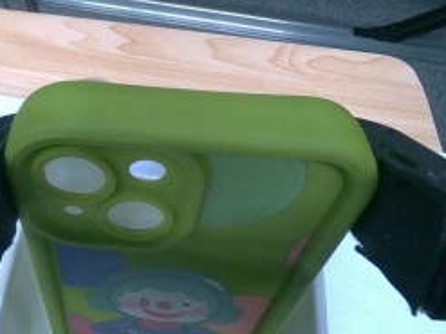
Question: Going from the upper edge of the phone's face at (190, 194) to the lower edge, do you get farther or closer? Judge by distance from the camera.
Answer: Farther.

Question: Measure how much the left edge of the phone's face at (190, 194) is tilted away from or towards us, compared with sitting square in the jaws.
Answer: Away by 3 degrees.

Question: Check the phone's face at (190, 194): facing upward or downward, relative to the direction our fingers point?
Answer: Down.

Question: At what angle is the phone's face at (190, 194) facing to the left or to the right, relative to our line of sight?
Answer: Right by 4 degrees.

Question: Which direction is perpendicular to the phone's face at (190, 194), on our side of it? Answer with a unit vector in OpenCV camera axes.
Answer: [0.11, 0.70, -0.71]

